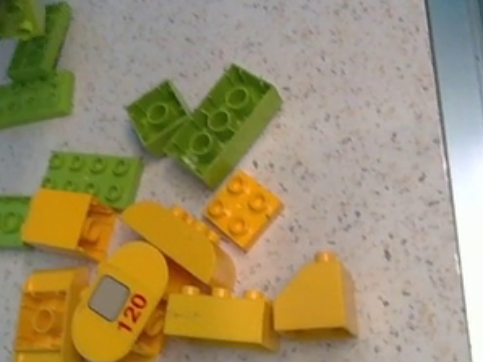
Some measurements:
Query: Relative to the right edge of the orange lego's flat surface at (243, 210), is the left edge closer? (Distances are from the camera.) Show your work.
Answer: Normal (right, down, forward): [-0.26, -0.31, -0.91]
Result: No
